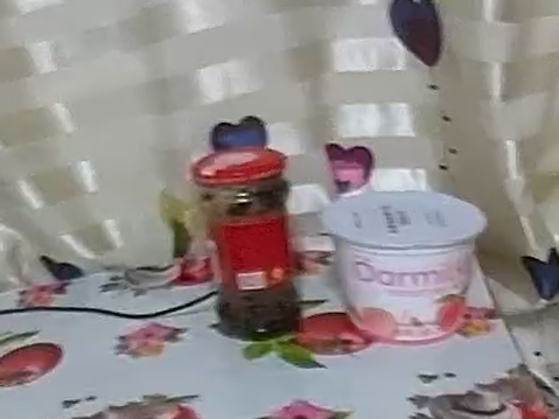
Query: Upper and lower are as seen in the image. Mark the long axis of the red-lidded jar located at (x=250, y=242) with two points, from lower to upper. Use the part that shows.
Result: (x=260, y=337) and (x=239, y=148)
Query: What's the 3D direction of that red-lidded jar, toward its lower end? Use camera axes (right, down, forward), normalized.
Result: (0.08, 0.94, 0.33)
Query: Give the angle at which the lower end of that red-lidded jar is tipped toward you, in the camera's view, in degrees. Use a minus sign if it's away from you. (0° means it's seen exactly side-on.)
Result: -22
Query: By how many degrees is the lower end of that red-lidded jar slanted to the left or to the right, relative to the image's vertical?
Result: to the right by 6 deg
